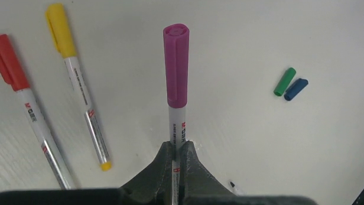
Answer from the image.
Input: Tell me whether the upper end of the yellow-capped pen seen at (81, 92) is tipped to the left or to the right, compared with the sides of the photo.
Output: left
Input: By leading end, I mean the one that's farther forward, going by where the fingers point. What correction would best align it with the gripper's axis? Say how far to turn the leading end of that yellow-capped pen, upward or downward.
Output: turn it 52 degrees down
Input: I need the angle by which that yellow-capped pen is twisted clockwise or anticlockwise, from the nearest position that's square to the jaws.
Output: 20 degrees anticlockwise
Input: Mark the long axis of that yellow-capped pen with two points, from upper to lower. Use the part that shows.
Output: (50, 4) and (109, 169)
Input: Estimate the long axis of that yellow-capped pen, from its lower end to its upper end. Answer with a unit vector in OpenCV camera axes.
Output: (-0.27, -0.95, -0.13)
